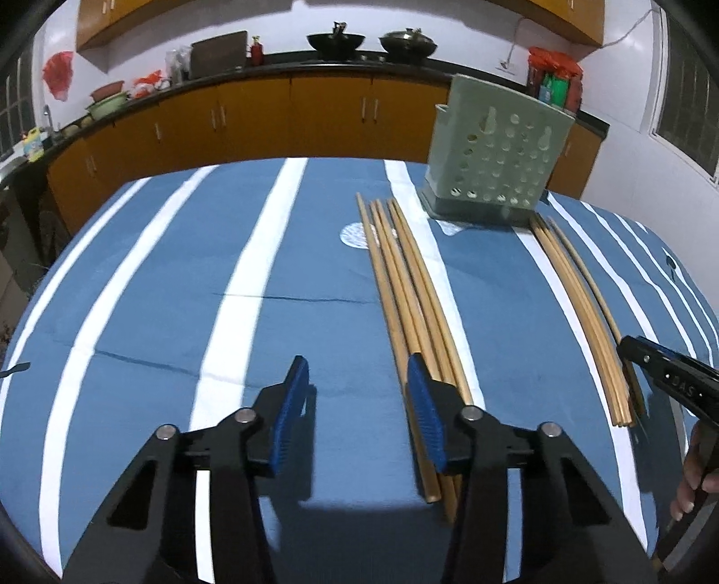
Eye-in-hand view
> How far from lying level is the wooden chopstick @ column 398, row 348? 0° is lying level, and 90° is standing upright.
1°
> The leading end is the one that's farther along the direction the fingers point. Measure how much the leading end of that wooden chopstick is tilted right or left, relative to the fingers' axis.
8° left
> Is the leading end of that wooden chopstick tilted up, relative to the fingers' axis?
Yes
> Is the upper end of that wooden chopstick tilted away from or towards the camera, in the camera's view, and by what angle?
40° away from the camera
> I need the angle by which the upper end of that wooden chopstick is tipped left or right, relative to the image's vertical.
13° left
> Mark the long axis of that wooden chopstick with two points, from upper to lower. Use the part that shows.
column 359, row 192 and column 430, row 503
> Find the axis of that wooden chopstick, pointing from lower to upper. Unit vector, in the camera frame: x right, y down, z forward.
(-0.12, -0.75, 0.65)
